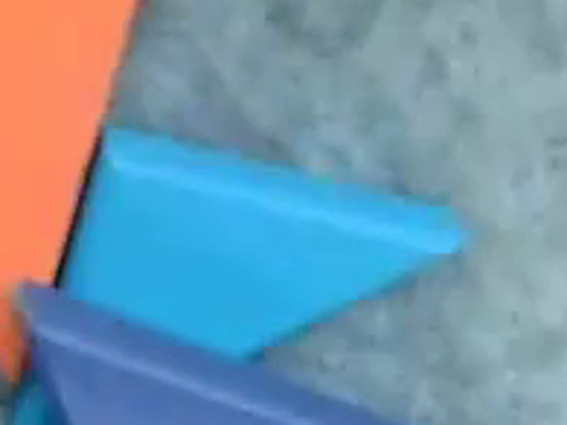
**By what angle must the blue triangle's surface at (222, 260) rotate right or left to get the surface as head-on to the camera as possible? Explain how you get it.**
Normal (right, down, forward): (0.13, 0.33, -0.93)
Result: turn it 5 degrees left

